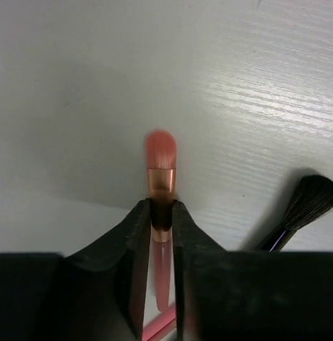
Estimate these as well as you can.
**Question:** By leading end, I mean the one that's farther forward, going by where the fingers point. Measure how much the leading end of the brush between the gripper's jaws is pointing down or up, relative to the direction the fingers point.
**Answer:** Up by 64 deg.

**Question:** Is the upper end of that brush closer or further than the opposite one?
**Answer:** Closer.

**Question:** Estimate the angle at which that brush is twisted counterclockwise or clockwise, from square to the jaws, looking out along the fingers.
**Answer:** Clockwise by 1 deg.

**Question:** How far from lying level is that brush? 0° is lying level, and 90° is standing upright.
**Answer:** 3 deg.

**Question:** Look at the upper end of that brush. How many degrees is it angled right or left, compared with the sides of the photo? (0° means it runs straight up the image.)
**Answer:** 0 deg.

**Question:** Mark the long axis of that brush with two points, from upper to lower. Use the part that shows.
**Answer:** <161, 131> and <162, 311>

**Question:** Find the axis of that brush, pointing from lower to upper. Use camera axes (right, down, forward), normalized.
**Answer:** (0.00, -0.91, -0.41)

